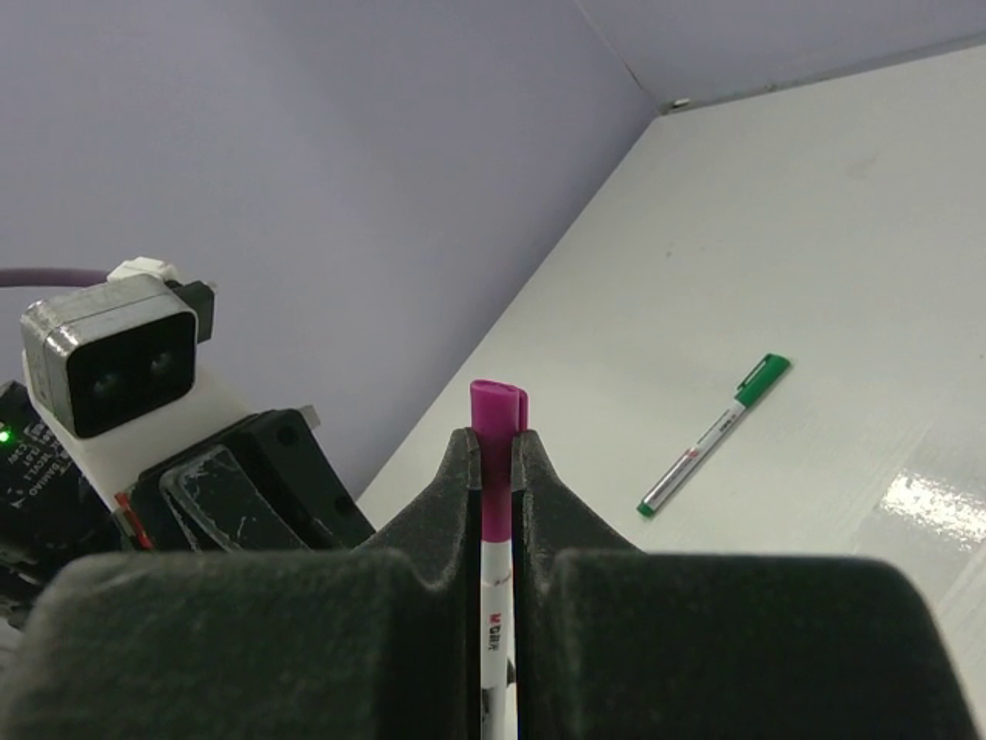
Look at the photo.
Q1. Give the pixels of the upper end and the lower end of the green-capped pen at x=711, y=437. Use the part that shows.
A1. x=782, y=356 and x=642, y=514

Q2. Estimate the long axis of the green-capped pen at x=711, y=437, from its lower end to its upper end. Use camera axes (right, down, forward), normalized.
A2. [0.65, -0.76, -0.06]

